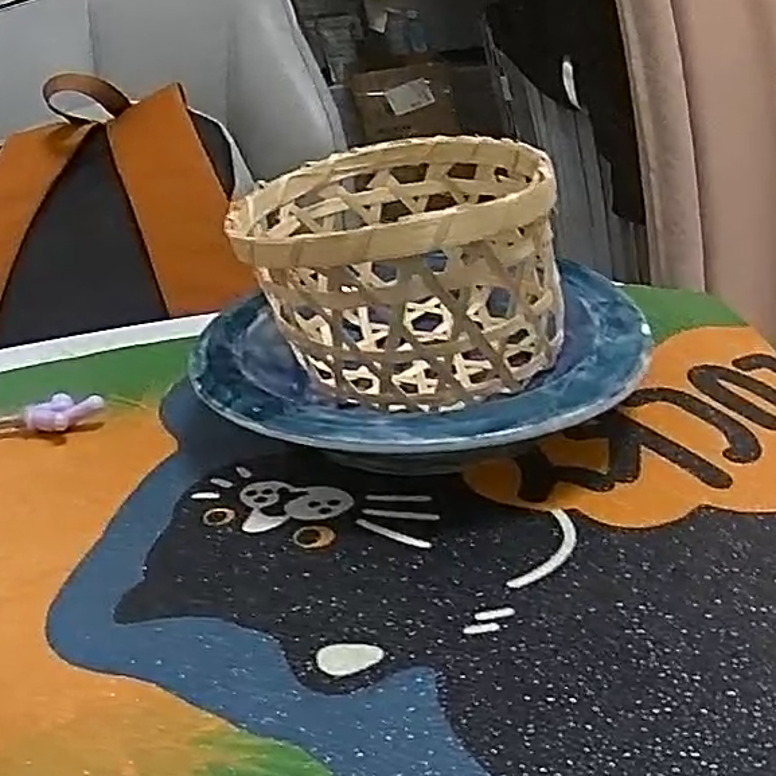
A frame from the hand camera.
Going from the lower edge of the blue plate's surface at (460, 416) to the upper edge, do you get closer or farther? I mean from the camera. Farther
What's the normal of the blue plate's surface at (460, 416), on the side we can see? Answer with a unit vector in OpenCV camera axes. x=-0.11, y=-0.89, z=-0.44
